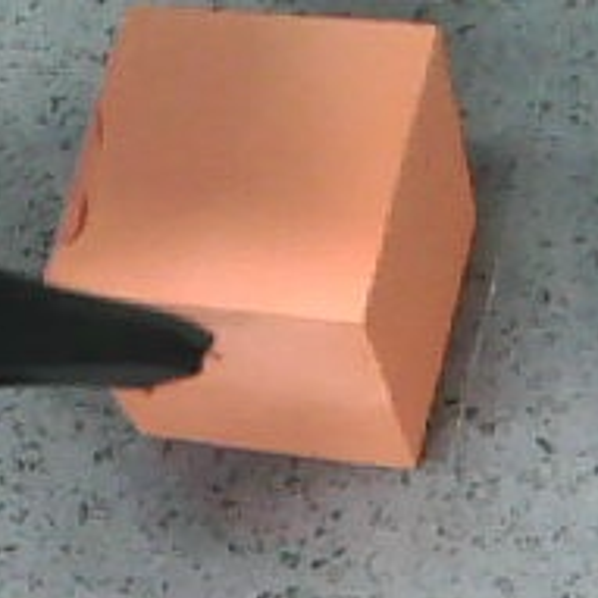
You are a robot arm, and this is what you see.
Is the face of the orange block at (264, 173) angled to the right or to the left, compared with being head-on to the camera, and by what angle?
left by 17 deg
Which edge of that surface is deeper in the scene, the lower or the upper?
upper
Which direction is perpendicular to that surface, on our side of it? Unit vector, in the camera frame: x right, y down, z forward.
x=-0.22, y=-0.48, z=-0.85
